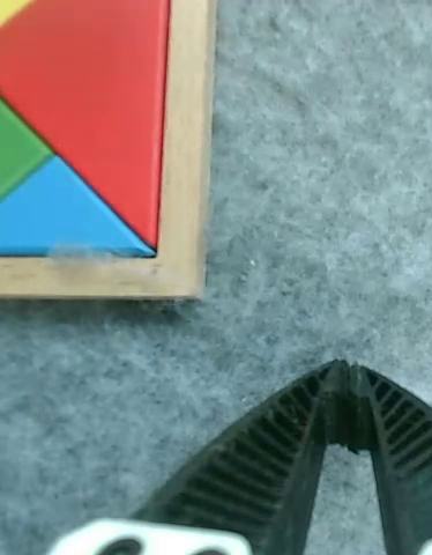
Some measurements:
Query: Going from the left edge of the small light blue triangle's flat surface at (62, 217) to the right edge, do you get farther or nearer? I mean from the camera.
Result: nearer
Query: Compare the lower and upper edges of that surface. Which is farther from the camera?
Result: upper
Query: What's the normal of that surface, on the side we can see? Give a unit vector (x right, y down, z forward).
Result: x=-0.22, y=-0.11, z=-0.97
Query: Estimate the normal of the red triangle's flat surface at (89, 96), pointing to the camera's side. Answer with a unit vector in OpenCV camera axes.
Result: x=-0.19, y=-0.14, z=-0.97
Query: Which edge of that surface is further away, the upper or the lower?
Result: upper
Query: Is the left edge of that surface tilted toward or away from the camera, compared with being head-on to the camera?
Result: away
